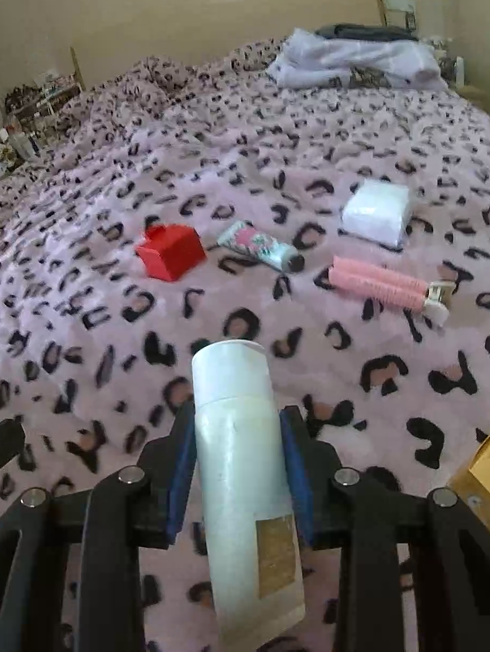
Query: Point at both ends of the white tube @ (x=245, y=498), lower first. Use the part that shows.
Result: (x=260, y=650) and (x=230, y=340)
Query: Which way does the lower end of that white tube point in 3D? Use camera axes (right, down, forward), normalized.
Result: x=0.10, y=0.91, z=-0.39
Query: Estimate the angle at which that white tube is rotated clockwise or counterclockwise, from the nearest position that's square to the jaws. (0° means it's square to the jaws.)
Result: Counterclockwise by 7°
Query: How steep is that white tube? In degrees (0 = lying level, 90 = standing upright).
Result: 12°
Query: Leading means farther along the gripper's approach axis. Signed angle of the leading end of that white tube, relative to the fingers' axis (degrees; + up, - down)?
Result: 52
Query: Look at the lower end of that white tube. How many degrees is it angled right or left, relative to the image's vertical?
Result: Right by 5°
